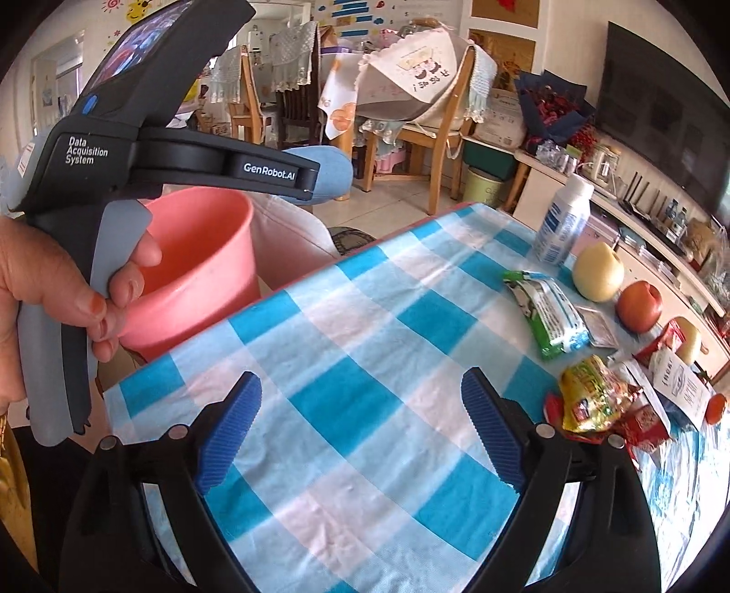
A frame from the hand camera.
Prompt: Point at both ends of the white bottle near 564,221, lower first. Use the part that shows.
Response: 541,263 and 584,178

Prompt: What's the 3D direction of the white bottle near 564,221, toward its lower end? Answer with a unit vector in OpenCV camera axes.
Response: x=-0.15, y=0.71, z=0.69

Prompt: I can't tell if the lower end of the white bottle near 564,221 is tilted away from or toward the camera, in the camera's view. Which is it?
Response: Away from the camera.

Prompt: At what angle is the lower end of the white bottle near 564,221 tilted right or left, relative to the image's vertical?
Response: 27° left.

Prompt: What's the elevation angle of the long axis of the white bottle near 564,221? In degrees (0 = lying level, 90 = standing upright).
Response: 87°.

